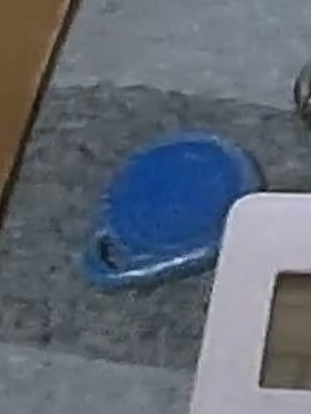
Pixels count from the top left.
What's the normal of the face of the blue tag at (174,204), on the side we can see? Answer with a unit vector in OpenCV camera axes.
[-0.33, -0.52, -0.79]
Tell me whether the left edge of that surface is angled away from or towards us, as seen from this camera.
Away.
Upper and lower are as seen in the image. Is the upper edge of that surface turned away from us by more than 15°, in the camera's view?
Yes.
